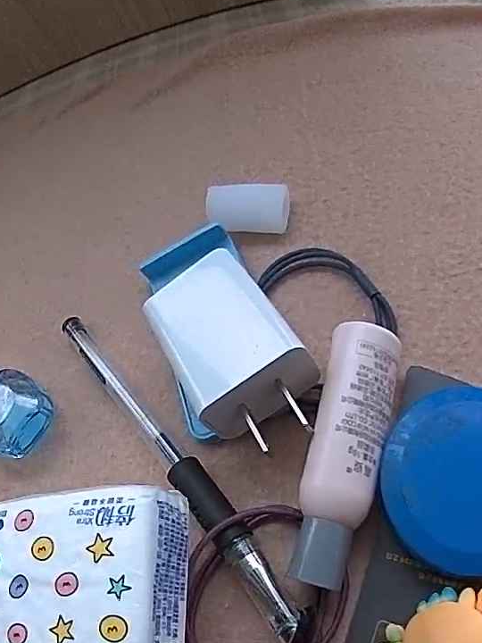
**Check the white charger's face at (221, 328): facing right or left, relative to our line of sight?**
Left.

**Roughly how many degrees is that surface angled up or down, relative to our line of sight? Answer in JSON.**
{"direction": "up", "degrees": 32}

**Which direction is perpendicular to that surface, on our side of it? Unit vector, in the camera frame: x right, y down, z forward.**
x=-0.38, y=-0.49, z=-0.78

